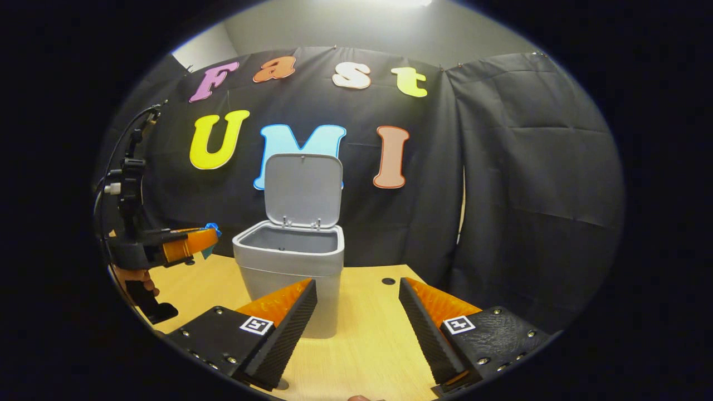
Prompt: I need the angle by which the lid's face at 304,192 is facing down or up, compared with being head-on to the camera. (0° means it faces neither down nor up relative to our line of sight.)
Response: Down by 12 deg.

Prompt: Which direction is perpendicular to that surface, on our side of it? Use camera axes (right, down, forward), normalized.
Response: x=0.12, y=0.26, z=-0.96

